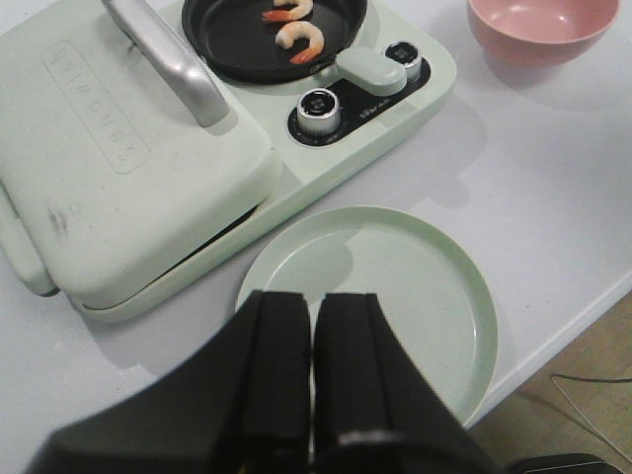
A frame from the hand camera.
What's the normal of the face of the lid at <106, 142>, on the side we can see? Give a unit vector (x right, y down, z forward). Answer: (-0.14, -0.37, -0.92)
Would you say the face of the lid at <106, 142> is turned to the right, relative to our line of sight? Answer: No.
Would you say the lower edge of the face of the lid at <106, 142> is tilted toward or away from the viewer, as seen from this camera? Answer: Toward the viewer.
